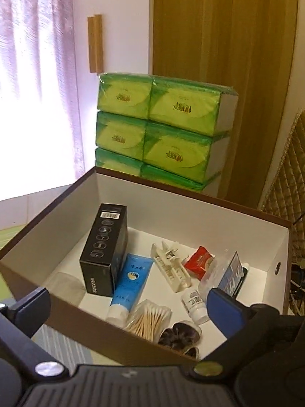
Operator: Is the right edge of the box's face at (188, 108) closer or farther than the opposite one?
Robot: closer
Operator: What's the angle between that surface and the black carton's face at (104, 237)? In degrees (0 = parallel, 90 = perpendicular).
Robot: 77 deg
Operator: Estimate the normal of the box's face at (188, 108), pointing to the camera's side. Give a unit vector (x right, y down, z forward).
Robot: (-0.55, 0.28, -0.78)
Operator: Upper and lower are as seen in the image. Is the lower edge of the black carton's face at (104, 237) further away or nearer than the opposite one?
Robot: nearer
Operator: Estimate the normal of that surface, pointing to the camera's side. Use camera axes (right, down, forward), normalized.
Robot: (0.09, -0.78, -0.62)
